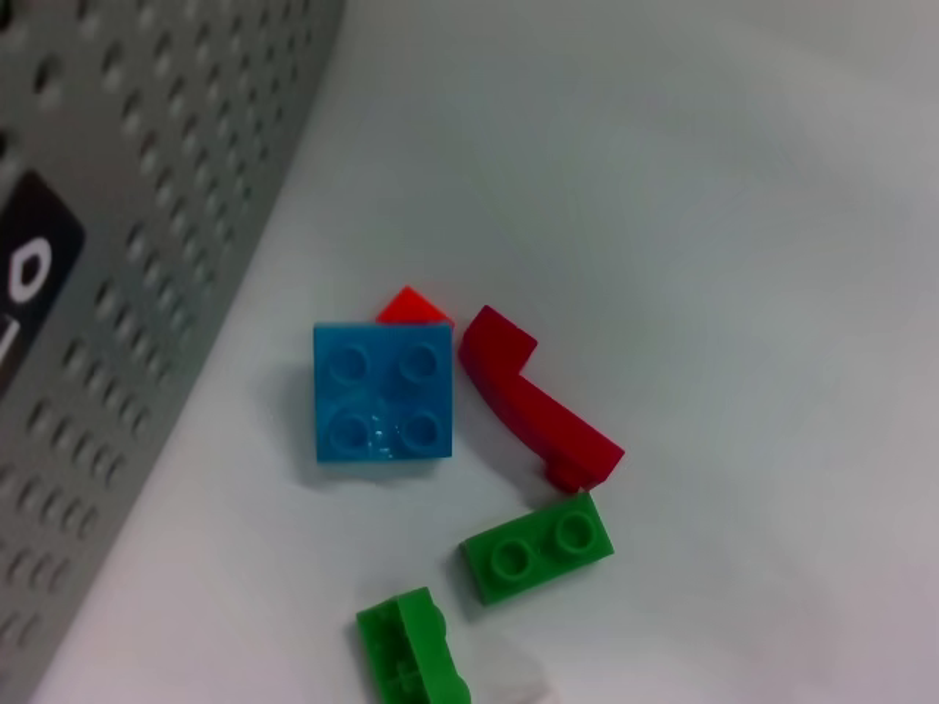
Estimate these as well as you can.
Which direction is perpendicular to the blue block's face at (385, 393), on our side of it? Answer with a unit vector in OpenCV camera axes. [0.14, 0.05, -0.99]
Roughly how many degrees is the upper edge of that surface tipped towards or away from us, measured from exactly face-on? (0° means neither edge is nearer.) Towards by 5°
